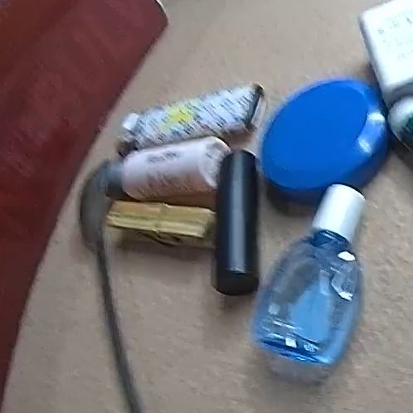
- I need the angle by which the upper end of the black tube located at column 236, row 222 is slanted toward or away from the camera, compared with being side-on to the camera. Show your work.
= Ends: upper column 241, row 149; lower column 235, row 296
Axis, lower to upper (right, down, forward): [0.07, -0.83, 0.55]
Result: Away by 32°.
